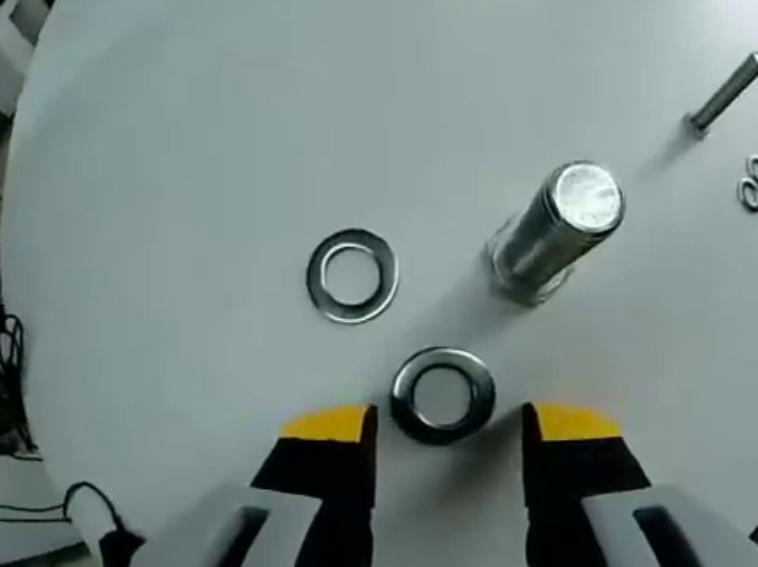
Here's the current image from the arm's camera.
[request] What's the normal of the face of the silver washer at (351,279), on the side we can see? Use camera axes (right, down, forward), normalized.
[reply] (-0.16, -0.17, -0.97)
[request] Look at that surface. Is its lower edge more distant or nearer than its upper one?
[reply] nearer
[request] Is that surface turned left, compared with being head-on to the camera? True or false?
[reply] true
